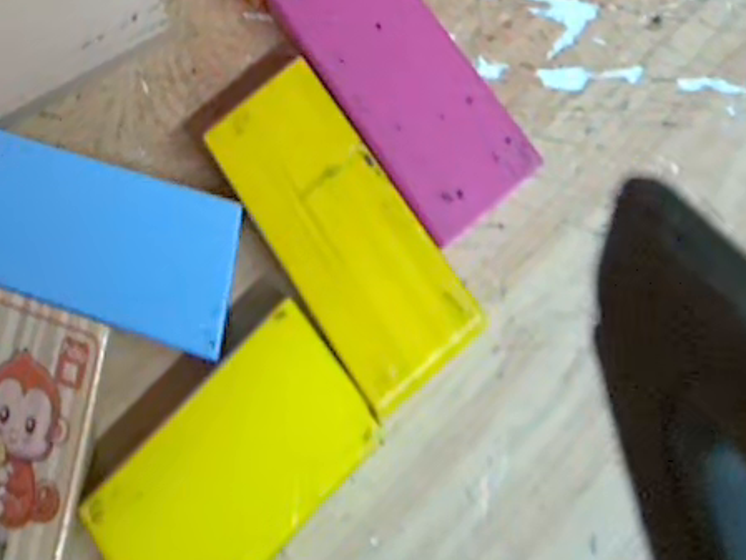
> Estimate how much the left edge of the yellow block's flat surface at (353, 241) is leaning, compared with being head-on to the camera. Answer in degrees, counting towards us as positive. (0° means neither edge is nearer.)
4
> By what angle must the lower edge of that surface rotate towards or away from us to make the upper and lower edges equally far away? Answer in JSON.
{"turn": "away", "degrees": 4}
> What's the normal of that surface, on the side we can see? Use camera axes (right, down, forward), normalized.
[0.08, -0.05, -1.00]
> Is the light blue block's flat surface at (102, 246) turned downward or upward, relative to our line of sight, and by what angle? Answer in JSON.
{"direction": "up", "degrees": 3}
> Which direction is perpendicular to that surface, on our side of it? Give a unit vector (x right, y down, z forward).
[0.06, -0.03, -1.00]
